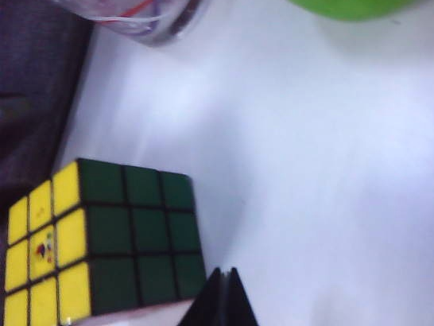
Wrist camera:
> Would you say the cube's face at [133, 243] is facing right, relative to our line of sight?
yes
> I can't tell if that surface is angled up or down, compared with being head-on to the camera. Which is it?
up
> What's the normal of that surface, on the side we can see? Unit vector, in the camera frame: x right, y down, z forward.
[0.72, -0.41, -0.57]
